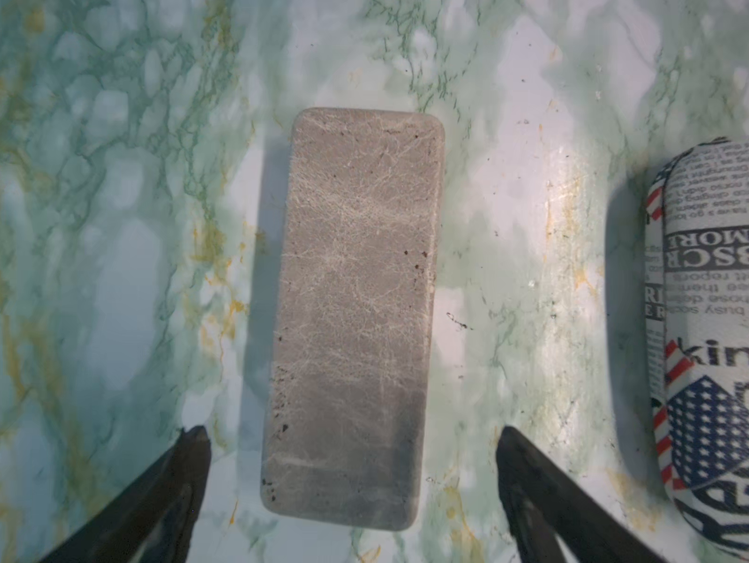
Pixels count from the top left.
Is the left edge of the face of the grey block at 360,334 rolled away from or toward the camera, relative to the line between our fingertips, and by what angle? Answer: away by 5 degrees
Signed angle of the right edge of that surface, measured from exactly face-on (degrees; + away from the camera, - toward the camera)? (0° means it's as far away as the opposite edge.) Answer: -3
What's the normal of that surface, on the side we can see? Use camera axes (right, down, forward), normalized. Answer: x=0.00, y=-0.01, z=-1.00
